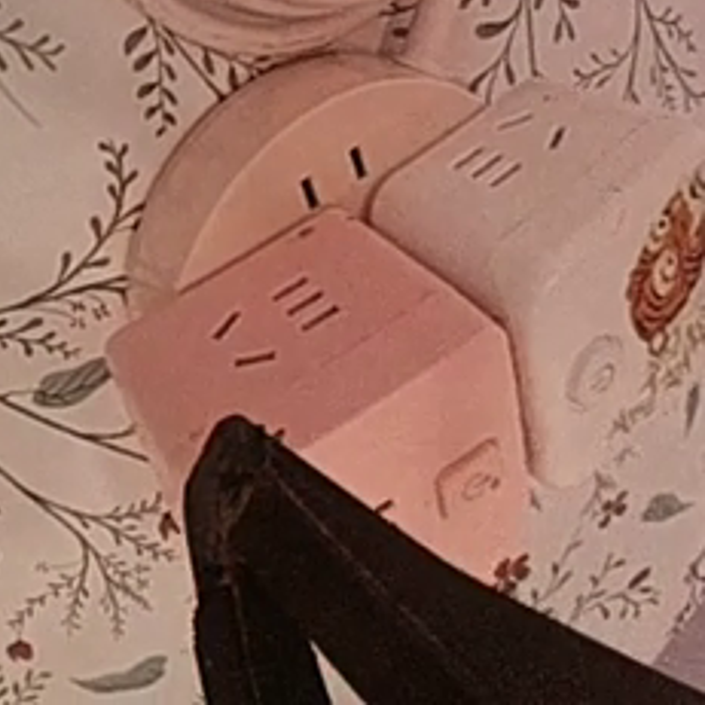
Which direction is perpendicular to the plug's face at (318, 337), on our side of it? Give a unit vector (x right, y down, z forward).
(-0.25, -0.72, -0.65)
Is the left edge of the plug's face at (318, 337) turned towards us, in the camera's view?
No.
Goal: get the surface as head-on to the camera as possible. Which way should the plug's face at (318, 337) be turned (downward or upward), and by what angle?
Turn it 49° down.
